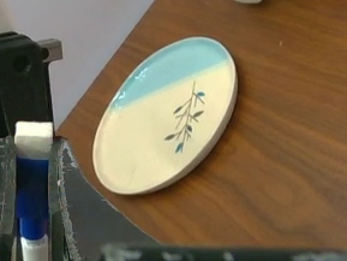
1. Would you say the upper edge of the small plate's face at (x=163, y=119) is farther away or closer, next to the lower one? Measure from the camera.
Farther away.
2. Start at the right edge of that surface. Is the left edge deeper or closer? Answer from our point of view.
Deeper.
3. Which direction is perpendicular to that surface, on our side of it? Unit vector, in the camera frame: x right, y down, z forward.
[-0.64, -0.49, -0.59]
